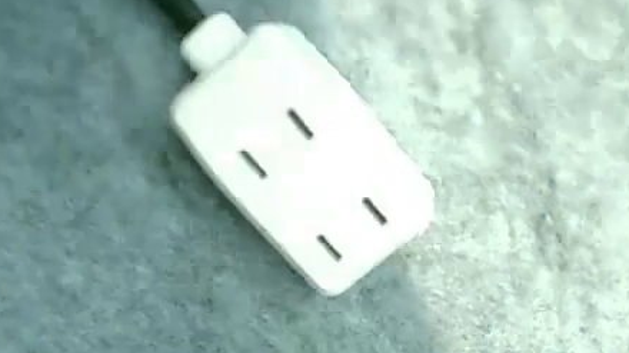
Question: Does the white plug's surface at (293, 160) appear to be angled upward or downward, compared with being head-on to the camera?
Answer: downward

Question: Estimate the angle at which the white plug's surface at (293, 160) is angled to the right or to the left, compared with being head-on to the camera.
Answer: to the left by 9 degrees

